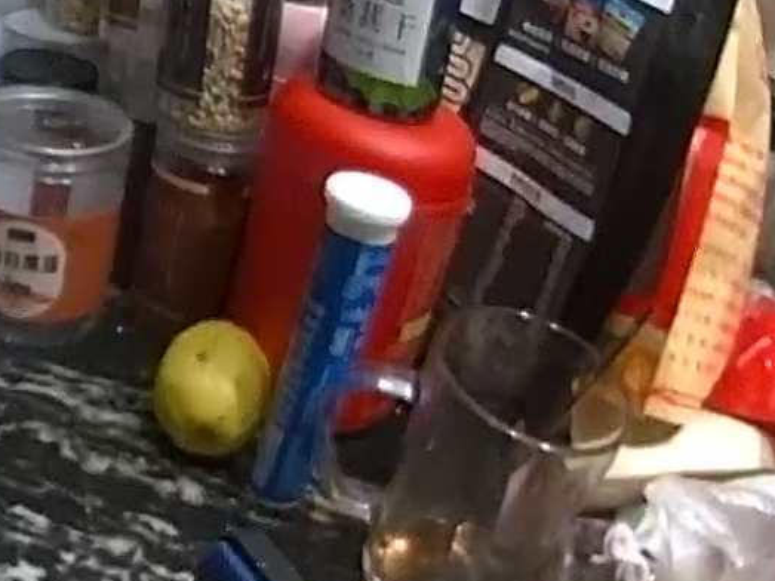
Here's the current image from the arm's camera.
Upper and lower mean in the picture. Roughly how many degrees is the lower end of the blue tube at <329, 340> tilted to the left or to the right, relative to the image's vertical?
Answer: To the left by 18 degrees.
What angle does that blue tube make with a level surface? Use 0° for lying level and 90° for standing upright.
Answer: 89 degrees.
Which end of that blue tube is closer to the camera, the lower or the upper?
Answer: The upper end.
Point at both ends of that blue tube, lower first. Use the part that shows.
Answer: <270, 503> and <376, 174>
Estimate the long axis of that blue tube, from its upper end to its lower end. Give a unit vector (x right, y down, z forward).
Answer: (-0.29, 0.85, 0.44)
